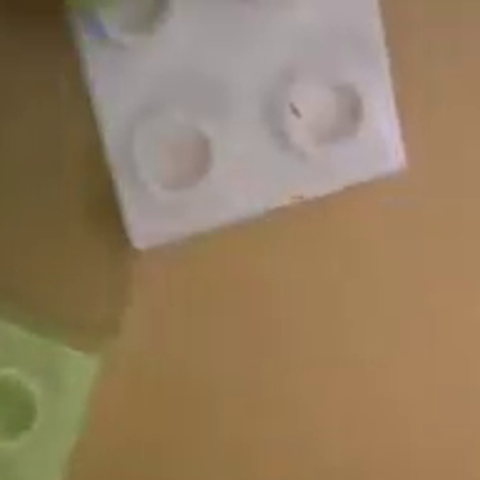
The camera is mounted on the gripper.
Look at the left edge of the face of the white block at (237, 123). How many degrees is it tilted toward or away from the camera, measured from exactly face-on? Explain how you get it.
Normal (right, down, forward): x=0.01, y=0.06, z=-1.00
Result: 0°
